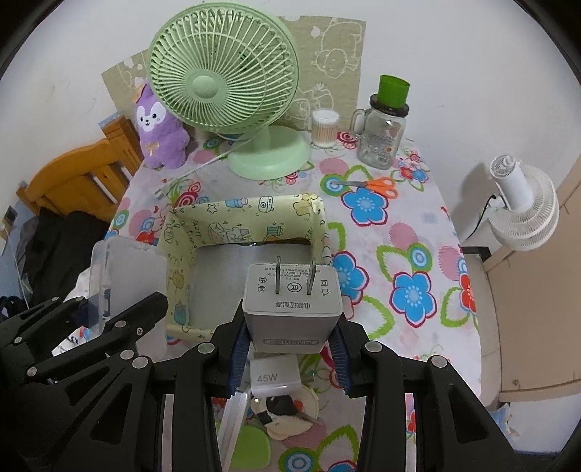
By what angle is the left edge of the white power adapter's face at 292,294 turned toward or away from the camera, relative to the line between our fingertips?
3° toward the camera
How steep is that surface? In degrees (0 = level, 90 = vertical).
12°
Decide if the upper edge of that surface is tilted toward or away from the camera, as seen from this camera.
away from the camera
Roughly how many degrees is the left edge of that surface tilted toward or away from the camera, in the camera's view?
4° toward the camera
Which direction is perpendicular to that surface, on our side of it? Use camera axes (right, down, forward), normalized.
(0.06, -0.67, -0.74)
